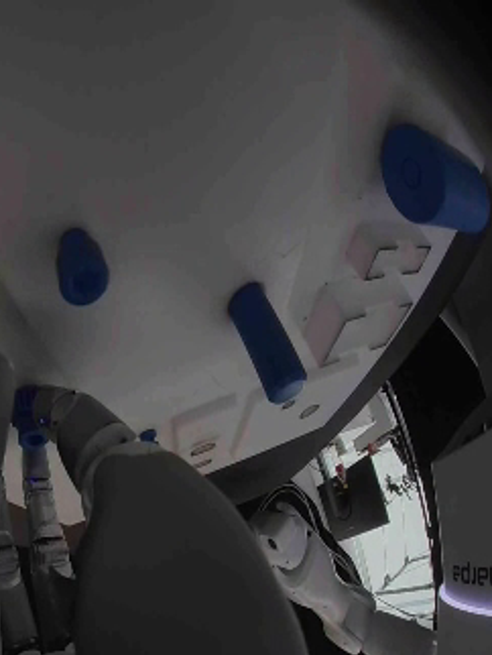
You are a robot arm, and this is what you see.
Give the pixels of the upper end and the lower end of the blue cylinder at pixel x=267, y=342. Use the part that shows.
x=238, y=290 and x=293, y=397

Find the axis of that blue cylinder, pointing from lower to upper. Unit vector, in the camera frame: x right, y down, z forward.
(-0.48, -0.72, 0.50)

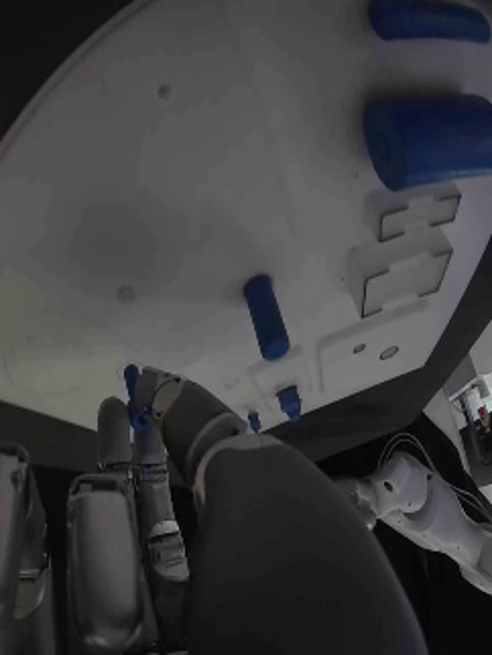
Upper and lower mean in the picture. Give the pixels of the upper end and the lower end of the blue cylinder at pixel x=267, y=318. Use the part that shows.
x=254, y=278 and x=278, y=358

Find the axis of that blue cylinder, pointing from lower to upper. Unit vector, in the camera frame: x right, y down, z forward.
(-0.28, -0.81, 0.52)

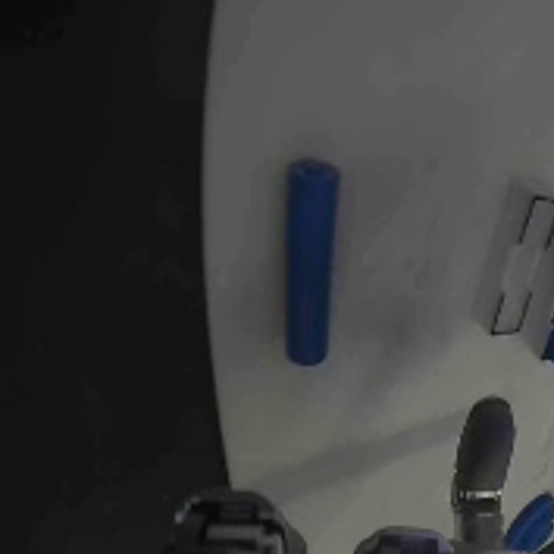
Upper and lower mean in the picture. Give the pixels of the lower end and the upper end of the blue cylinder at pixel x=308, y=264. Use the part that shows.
x=306, y=365 and x=315, y=161

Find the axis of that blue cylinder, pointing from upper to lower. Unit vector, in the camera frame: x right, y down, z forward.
(0.02, 0.90, 0.44)

